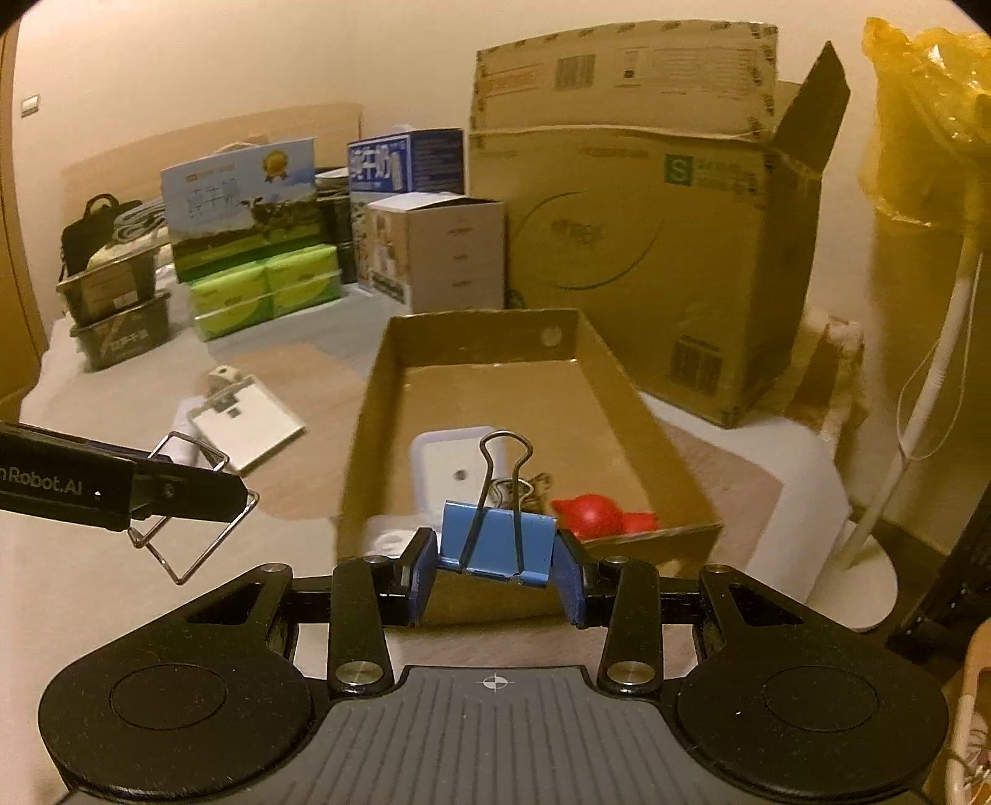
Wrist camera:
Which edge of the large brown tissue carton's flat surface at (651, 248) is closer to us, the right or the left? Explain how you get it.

Normal (right, down, forward): (-0.75, 0.35, -0.57)
Result: Right.

